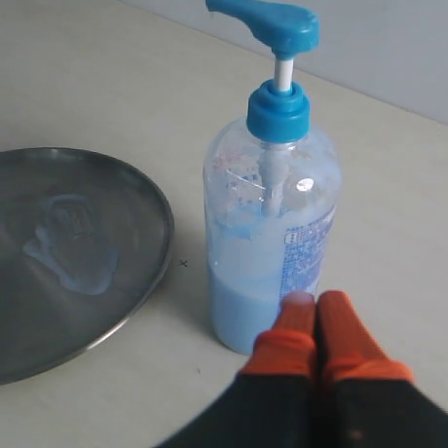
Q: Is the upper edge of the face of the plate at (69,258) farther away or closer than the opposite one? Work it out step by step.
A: Normal (right, down, forward): (-0.06, -0.65, -0.76)
Result: Farther away
